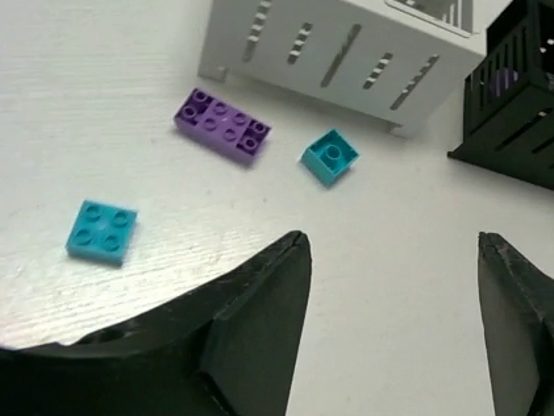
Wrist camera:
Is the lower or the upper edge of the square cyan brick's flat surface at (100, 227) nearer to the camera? Lower
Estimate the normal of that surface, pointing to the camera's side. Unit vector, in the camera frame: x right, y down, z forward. (0.20, -0.33, -0.92)
